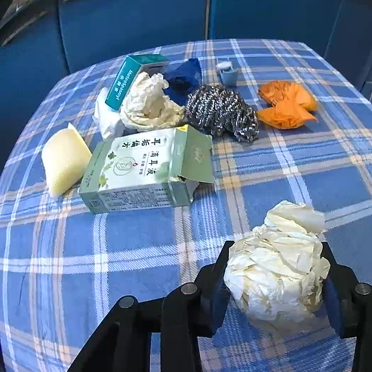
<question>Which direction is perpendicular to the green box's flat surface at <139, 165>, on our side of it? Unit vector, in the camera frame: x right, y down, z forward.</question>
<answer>[-0.16, -0.61, -0.77]</answer>
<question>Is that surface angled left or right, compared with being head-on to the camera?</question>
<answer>left</answer>
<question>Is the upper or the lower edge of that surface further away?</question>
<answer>the upper edge</answer>
